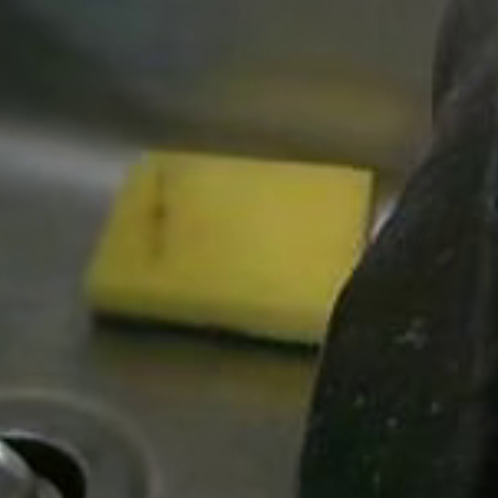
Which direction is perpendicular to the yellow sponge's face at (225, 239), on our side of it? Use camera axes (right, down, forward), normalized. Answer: (0.00, -0.52, -0.85)
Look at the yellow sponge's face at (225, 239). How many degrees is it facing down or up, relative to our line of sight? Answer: up by 32 degrees
